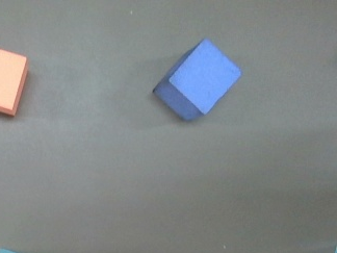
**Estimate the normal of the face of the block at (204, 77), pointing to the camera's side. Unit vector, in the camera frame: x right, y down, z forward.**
x=0.31, y=-0.13, z=-0.94

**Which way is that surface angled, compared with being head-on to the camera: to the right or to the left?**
To the right.

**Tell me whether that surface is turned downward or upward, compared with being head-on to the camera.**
Upward.

